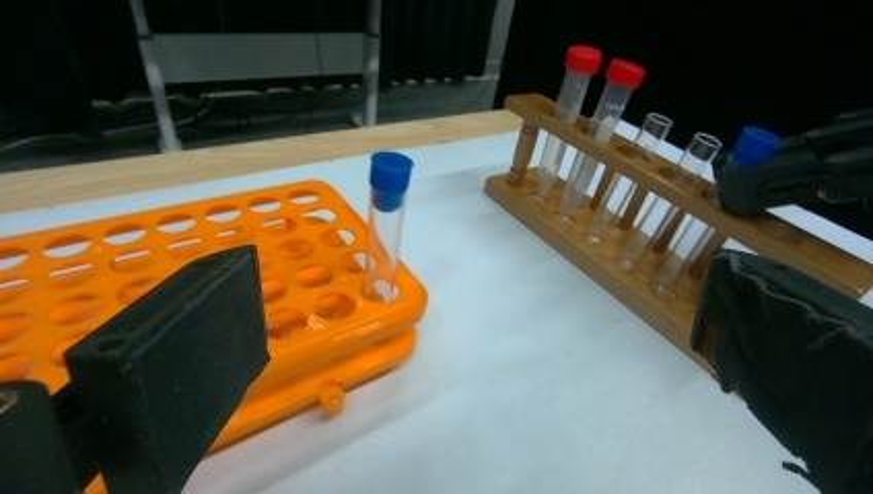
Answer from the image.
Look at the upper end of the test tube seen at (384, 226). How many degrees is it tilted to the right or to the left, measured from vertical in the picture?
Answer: right by 6°
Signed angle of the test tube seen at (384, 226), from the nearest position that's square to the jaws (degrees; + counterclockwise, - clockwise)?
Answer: -9
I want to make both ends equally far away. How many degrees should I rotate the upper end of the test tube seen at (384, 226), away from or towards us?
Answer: turn it away from us by 37°
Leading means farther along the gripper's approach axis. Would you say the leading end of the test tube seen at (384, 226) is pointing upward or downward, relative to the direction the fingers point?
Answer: down
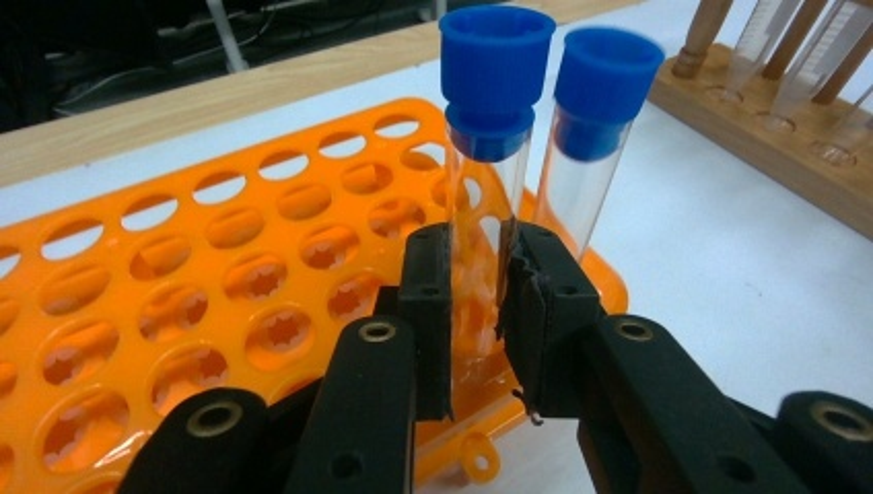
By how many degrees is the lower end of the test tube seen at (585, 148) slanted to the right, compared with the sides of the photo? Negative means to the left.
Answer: -16
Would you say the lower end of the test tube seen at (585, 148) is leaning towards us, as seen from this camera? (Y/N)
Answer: N
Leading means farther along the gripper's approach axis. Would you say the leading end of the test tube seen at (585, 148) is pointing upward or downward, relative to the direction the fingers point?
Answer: down
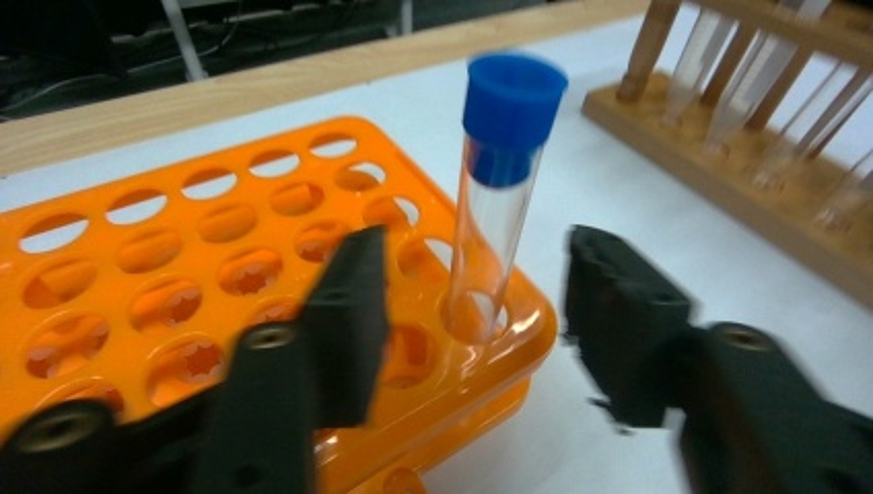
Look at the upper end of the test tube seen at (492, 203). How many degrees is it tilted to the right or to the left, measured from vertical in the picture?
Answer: right by 11°
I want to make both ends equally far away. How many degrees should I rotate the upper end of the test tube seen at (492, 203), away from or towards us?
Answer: turn it away from us by 46°
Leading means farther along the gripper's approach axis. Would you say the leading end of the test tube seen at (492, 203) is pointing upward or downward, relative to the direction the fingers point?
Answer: down
